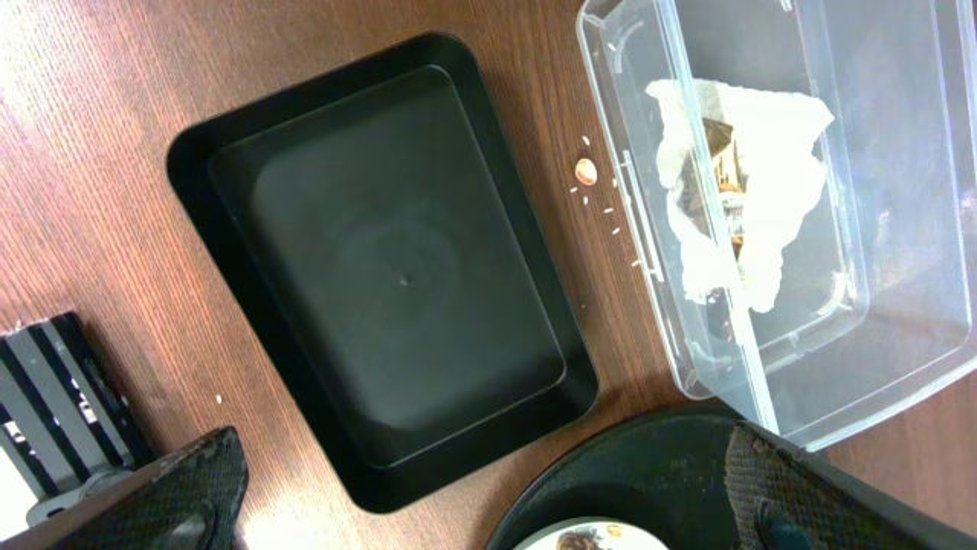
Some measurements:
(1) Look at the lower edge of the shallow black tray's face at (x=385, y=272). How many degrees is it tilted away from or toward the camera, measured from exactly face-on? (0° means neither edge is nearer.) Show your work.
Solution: Normal (right, down, forward): (0.20, 0.17, -0.96)
Result: 10° away
